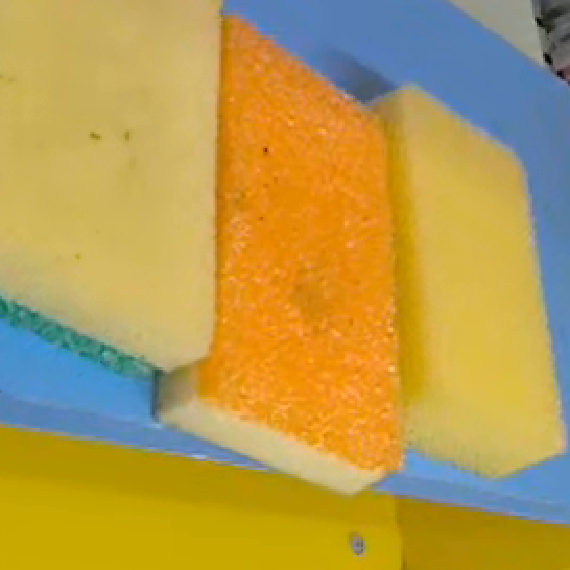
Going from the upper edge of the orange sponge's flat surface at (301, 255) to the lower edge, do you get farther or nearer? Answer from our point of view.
nearer

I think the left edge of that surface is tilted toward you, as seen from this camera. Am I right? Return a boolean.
true

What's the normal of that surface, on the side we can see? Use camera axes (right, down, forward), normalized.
x=0.72, y=-0.35, z=-0.59

